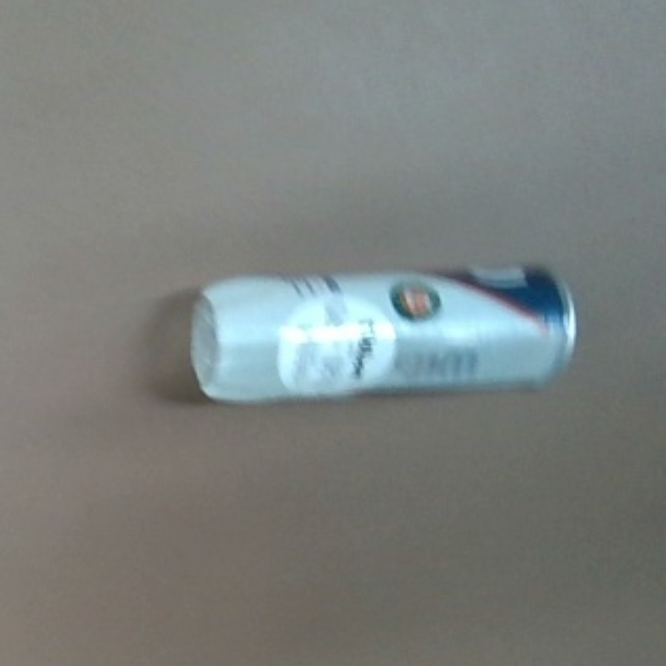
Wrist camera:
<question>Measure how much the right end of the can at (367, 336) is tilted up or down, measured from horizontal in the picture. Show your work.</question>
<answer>Ends: right (576, 325); left (191, 344)
Result: up by 3 degrees</answer>
